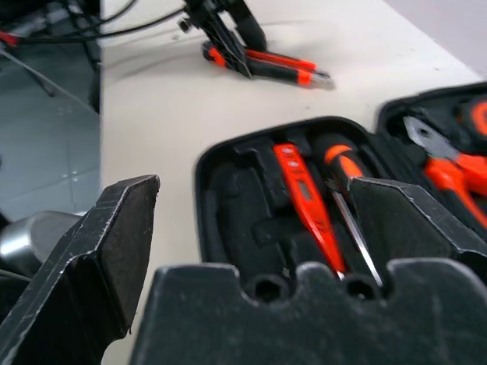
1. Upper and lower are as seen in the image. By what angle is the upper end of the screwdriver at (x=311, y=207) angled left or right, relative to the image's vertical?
25° left
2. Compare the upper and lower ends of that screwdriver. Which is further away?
upper
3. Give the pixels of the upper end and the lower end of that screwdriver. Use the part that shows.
(x=281, y=142) and (x=343, y=278)
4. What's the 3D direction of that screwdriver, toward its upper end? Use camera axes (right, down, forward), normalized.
[-0.27, -0.80, 0.54]
